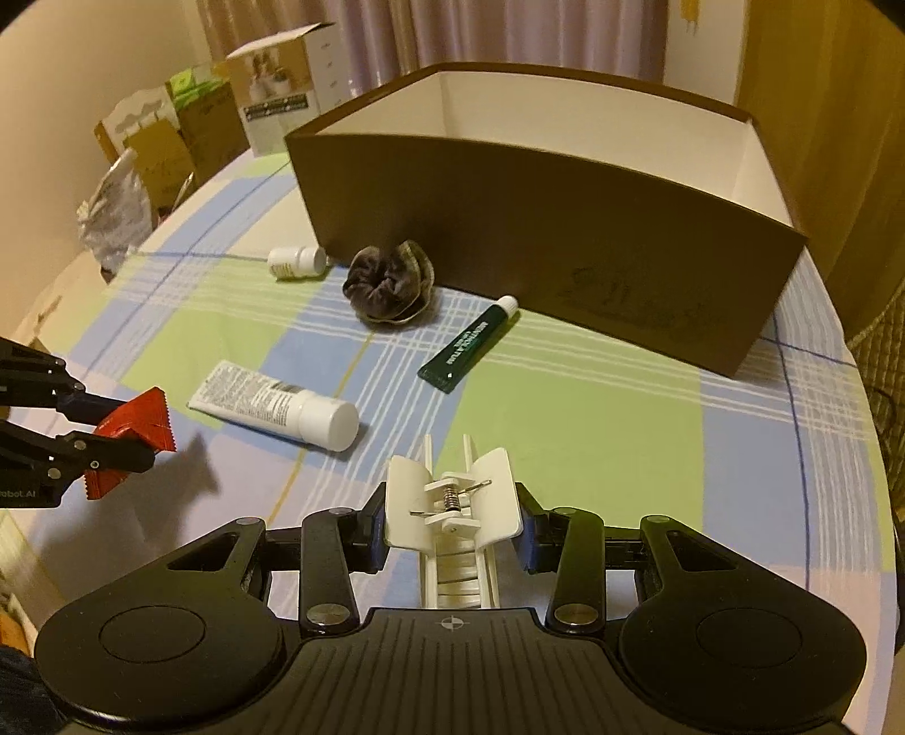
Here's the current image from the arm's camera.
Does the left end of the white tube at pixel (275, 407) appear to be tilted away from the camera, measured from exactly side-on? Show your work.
Ends: left (194, 377); right (356, 434)
Axis, right to left (right, down, forward): [-0.88, -0.17, 0.44]
Result: Yes.
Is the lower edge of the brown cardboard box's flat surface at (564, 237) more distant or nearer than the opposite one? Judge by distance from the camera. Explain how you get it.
Normal (right, down, forward): [-0.46, 0.72, -0.52]
Result: More distant.
